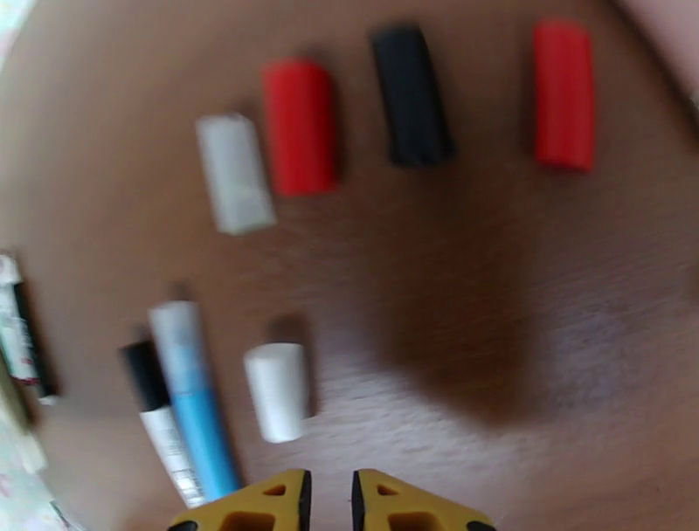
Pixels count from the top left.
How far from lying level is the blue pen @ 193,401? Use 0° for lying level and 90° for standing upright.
2 deg
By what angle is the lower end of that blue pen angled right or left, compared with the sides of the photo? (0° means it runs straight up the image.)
17 deg right
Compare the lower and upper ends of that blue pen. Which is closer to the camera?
Upper
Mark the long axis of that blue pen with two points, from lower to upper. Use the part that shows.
227,497 and 169,302
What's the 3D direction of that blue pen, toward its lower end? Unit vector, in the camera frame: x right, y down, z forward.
[0.13, 0.99, 0.10]
